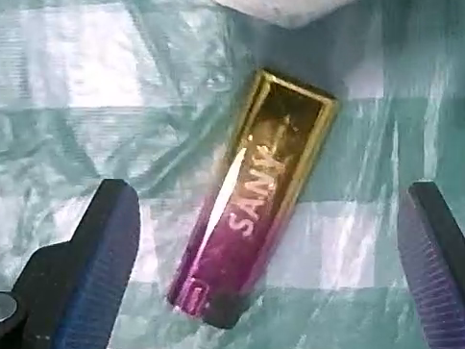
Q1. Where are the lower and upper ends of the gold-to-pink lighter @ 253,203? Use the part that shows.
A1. 201,322 and 304,83

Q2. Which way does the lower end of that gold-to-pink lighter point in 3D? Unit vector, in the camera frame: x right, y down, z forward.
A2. x=-0.35, y=0.86, z=0.36

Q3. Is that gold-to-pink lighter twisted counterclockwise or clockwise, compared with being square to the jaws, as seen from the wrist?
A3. Clockwise.

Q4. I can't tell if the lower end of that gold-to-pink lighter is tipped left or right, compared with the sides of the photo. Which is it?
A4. Left.

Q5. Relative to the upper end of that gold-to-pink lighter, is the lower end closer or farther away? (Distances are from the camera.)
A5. Farther away.

